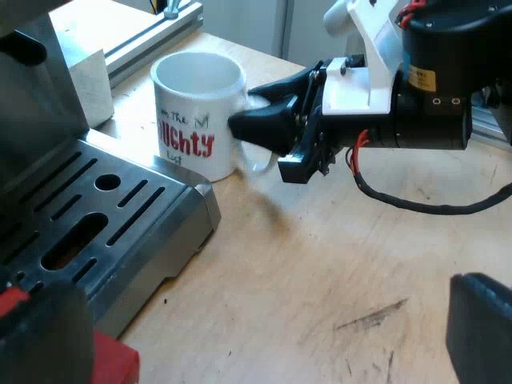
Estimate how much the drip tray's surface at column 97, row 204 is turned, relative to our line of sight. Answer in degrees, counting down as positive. -44
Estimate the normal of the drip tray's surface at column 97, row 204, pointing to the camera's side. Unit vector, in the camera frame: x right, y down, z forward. x=0.08, y=-0.71, z=-0.70
